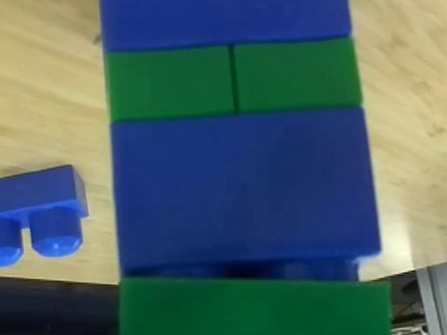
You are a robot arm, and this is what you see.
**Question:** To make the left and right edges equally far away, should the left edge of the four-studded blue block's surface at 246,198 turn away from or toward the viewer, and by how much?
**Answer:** turn it away from the viewer by 5 degrees

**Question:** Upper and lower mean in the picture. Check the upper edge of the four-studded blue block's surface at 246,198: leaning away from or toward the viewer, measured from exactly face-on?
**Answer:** away

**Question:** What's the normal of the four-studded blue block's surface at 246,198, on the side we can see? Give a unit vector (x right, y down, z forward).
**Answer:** x=0.06, y=-0.33, z=-0.94

